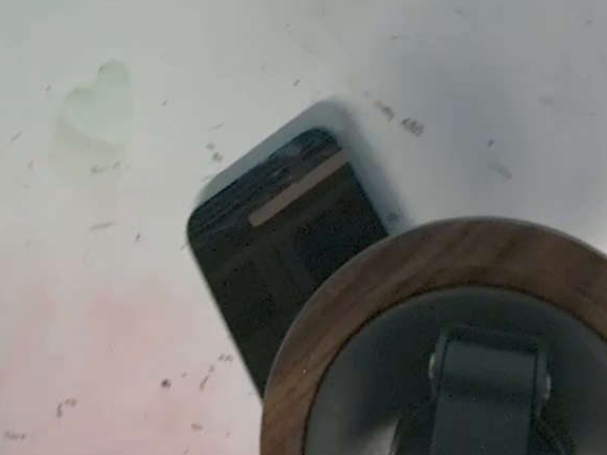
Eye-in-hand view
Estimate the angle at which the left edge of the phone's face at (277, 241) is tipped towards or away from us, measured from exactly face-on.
Away from us by 25°

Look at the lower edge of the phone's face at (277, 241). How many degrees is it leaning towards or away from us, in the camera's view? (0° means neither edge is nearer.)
Towards us by 3°

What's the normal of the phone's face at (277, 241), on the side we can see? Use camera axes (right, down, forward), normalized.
(-0.39, -0.06, -0.92)

